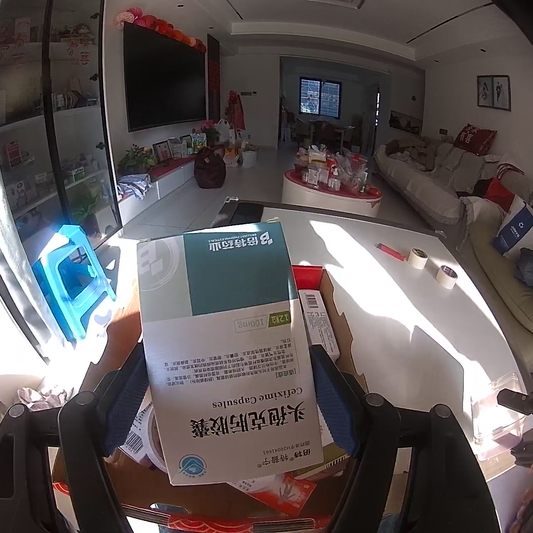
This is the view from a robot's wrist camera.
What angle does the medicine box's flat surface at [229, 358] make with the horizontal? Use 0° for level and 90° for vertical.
33°
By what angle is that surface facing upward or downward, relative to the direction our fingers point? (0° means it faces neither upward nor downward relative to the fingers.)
35° up
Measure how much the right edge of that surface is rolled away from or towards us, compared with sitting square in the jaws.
2° towards
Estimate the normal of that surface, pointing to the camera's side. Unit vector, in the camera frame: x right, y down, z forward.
x=0.12, y=-0.37, z=-0.92
